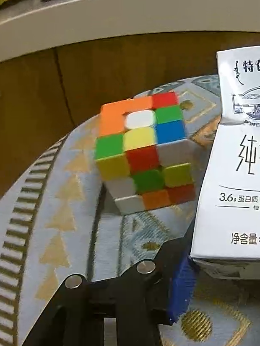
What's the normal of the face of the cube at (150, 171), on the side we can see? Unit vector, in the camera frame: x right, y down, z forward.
(0.03, 0.71, -0.71)
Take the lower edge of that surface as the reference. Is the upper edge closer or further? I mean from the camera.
Closer.
